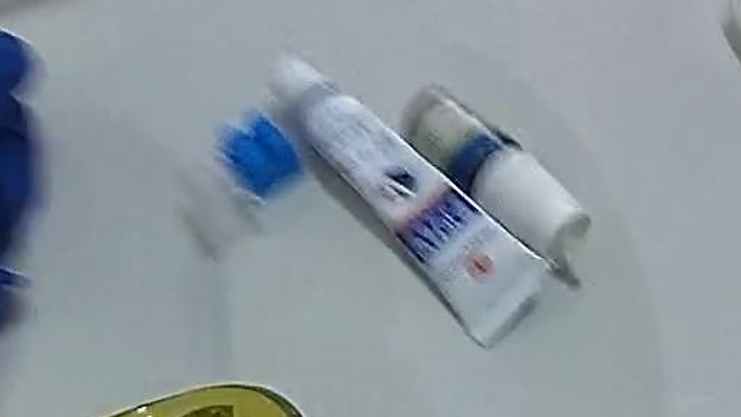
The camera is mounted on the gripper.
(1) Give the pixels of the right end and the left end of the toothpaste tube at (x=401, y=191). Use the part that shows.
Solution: (x=524, y=317) and (x=273, y=71)
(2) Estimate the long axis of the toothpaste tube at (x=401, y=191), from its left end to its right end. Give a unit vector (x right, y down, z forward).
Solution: (0.60, 0.60, -0.53)
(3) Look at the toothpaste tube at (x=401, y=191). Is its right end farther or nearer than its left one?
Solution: Nearer.
